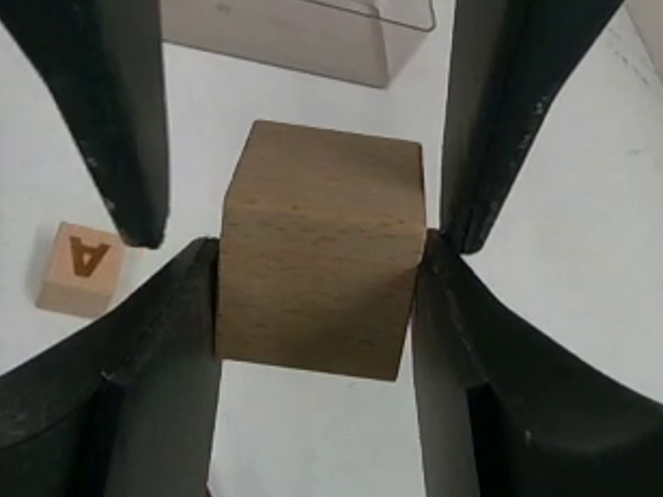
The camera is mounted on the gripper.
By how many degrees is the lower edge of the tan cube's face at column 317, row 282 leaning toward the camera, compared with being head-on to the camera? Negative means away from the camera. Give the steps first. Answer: Normal (right, down, forward): (-0.06, 0.52, -0.85)
Result: -34
